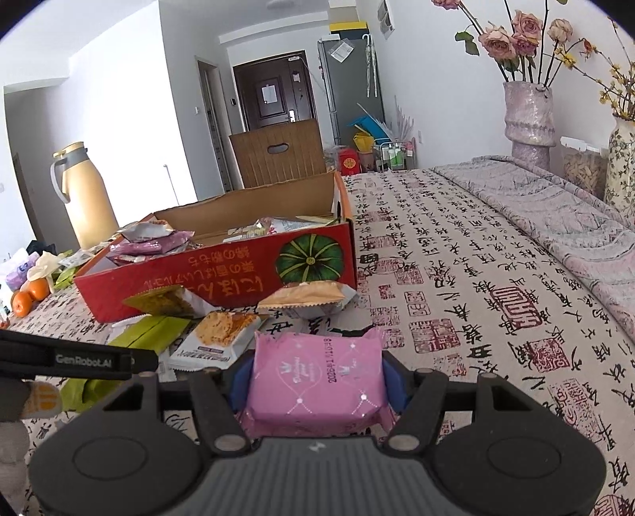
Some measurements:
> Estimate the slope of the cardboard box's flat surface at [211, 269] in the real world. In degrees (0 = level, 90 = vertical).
87°.
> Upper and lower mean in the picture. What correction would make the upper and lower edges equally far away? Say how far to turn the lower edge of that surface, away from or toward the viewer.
Turn it toward the viewer by 34°.
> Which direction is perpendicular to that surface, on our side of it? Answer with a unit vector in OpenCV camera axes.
(0.00, 0.50, -0.86)
